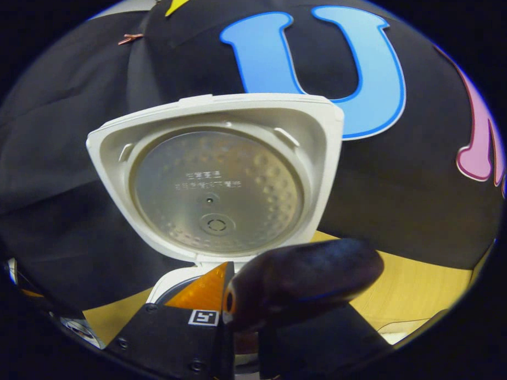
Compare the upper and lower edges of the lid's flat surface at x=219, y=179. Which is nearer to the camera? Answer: The upper edge.
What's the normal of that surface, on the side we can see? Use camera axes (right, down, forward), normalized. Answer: [0.02, 0.58, -0.82]
